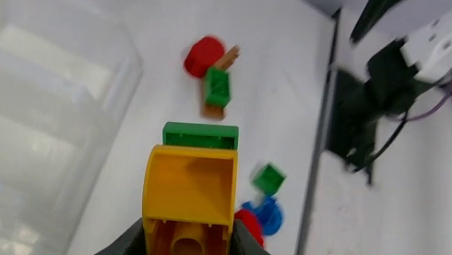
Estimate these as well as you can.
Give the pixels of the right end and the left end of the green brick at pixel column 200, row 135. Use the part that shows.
column 238, row 139 and column 163, row 132
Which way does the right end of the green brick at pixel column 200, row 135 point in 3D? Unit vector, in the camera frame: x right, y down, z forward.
(1.00, 0.10, -0.01)
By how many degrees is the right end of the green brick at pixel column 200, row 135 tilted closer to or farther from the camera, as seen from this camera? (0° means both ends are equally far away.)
4 degrees closer
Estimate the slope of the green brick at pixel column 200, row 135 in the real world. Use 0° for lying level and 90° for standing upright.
25 degrees
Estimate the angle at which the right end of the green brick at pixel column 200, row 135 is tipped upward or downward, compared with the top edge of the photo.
5 degrees down
